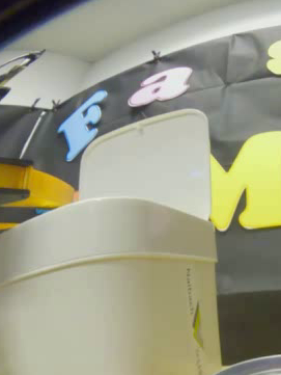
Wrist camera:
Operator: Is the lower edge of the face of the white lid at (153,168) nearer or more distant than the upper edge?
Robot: nearer
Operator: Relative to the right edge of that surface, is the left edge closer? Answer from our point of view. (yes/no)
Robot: no
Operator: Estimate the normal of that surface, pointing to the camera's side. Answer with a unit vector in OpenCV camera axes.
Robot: [-0.54, -0.17, -0.82]
